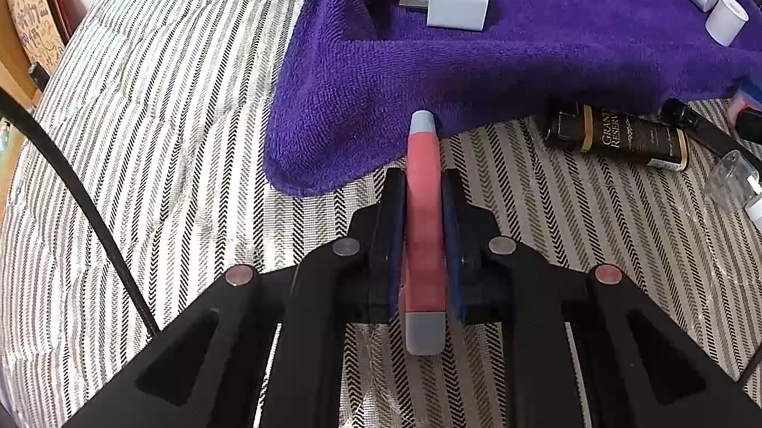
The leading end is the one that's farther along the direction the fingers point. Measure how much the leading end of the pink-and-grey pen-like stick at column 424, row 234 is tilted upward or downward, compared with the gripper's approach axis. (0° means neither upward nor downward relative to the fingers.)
39 degrees up

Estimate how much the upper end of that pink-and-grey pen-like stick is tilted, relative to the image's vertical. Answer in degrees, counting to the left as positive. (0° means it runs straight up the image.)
0

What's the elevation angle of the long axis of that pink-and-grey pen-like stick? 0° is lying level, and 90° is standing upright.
2 degrees

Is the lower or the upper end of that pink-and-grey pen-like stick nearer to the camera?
Lower

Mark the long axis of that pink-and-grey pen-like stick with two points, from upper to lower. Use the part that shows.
column 424, row 111 and column 424, row 355

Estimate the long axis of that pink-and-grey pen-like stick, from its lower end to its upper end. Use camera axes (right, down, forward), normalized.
x=0.05, y=-0.96, z=0.26

